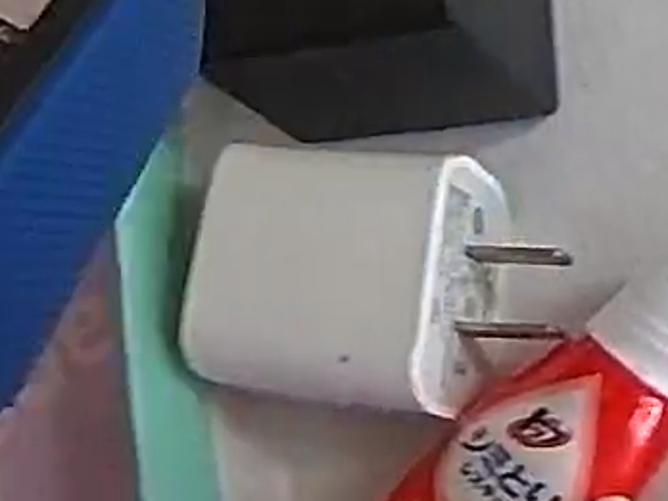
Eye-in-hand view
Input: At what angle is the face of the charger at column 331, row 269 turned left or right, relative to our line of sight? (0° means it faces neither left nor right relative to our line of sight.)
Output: Left by 29 deg.
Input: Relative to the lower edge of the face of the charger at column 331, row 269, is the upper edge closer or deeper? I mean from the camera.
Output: Deeper.
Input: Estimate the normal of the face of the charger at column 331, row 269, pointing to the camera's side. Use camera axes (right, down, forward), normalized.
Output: x=-0.46, y=-0.27, z=-0.84
